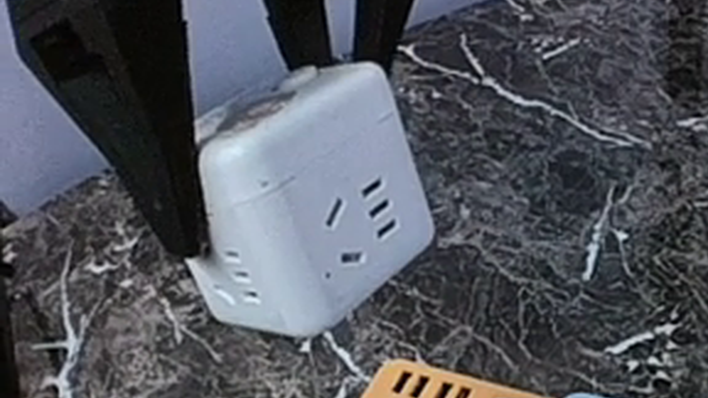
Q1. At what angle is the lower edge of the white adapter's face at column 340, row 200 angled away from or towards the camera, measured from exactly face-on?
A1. 2° away from the camera

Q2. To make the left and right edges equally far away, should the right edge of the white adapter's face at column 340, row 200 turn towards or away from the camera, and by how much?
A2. Turn it 38° towards the camera

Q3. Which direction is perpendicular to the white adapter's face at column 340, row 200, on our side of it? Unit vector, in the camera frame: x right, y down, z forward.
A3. x=0.63, y=0.03, z=-0.77

